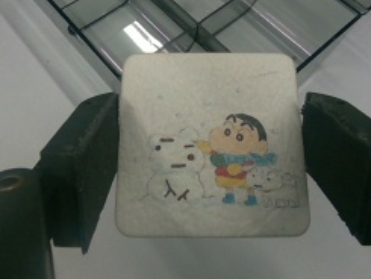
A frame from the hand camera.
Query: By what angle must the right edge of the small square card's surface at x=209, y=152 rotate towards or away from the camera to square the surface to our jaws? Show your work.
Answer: Normal (right, down, forward): x=-0.02, y=-0.17, z=-0.98
Line between the fingertips: x=1.00, y=0.00, z=0.02
Result: turn it away from the camera by 2 degrees
